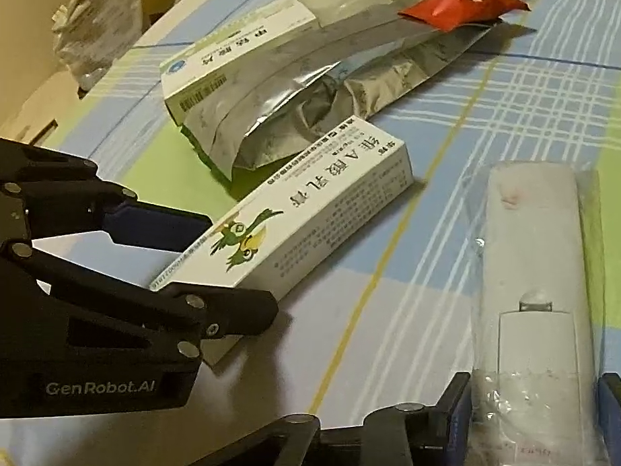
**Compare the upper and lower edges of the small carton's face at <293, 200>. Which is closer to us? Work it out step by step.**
Normal (right, down, forward): x=-0.34, y=-0.62, z=-0.71
Result: lower

